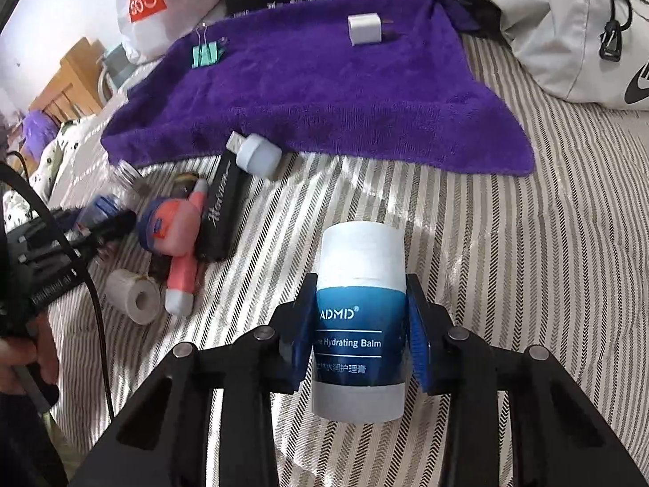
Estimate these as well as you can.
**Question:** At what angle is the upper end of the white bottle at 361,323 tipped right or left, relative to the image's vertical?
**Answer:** 0°

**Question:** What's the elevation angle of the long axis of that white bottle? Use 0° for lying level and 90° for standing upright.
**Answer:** 2°

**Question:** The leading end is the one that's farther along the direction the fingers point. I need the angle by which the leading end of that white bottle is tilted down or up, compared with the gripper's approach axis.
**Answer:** up by 50°

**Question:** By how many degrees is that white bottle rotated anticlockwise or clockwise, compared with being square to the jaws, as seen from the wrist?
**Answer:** 0°

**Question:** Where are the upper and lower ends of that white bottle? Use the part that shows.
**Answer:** 361,221 and 360,422

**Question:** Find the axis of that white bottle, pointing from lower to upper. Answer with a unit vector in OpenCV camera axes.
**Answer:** [0.05, -0.95, 0.31]

